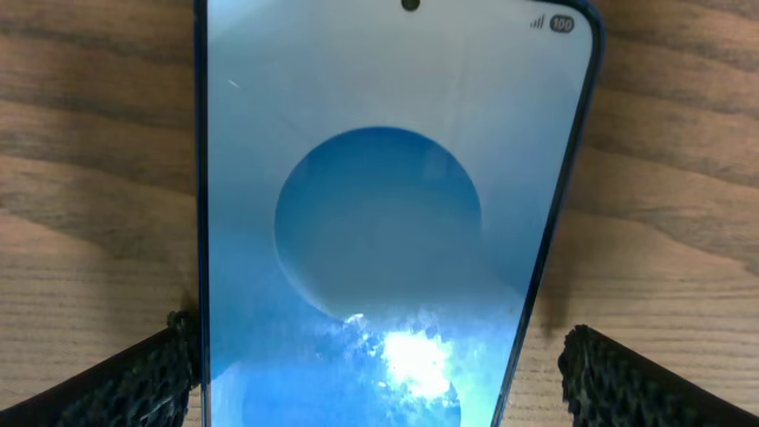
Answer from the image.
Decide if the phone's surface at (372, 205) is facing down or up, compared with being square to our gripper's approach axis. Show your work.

Normal (right, down, forward): (0.06, 0.29, -0.95)
Fingers: (0.01, -0.44, 0.90)
Result: up

